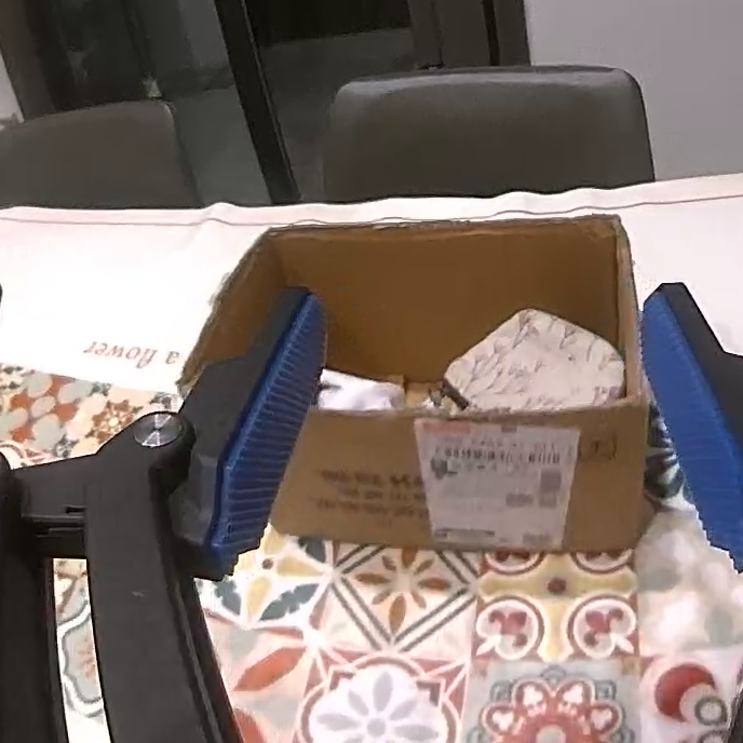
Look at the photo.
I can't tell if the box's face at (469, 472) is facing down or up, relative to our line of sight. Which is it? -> Down.
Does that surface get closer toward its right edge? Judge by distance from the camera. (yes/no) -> Yes.
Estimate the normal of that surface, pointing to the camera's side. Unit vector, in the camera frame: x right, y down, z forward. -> (-0.22, 0.75, -0.62)
